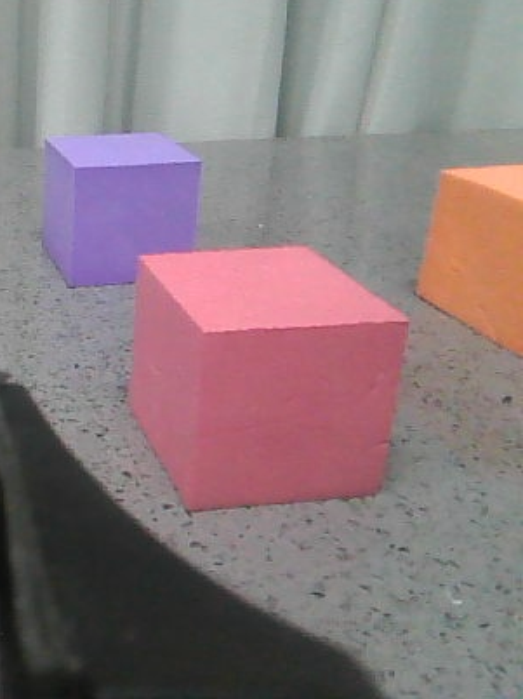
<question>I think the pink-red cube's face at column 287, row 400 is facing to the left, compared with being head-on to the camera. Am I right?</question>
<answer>No</answer>
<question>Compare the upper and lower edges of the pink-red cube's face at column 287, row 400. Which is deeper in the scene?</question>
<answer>Lower</answer>
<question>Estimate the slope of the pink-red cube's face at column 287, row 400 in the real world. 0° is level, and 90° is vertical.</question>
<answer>89 degrees</answer>
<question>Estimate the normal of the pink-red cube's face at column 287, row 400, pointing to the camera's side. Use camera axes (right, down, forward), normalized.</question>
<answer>(0.38, 0.45, -0.81)</answer>
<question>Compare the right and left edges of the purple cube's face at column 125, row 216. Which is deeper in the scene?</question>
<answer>Right</answer>
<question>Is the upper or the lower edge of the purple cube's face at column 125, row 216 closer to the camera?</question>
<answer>Upper</answer>
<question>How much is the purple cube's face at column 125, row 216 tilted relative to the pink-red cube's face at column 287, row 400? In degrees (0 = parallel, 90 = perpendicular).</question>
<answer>2 degrees</answer>
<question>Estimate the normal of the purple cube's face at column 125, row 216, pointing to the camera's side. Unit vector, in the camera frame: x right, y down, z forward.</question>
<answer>(0.41, 0.45, -0.79)</answer>
